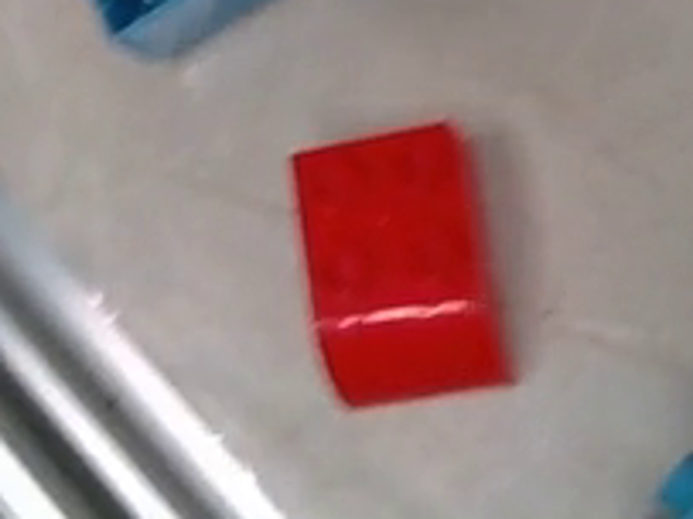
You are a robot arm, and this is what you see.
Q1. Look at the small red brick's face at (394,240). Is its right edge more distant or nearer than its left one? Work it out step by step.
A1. Normal (right, down, forward): [-0.22, -0.11, -0.97]
Result: nearer

